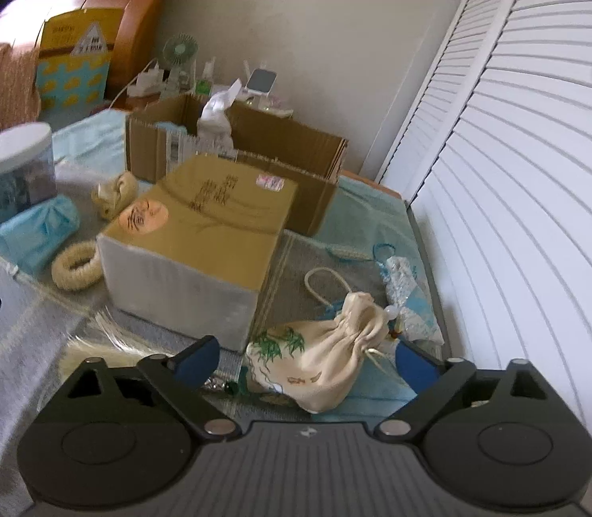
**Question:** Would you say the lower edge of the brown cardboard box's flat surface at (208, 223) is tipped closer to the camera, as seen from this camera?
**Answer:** Yep

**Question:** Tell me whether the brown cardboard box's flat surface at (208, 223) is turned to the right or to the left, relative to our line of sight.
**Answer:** To the right

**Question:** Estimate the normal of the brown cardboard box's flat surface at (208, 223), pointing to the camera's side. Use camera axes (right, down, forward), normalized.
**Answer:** (0.30, -0.71, -0.64)

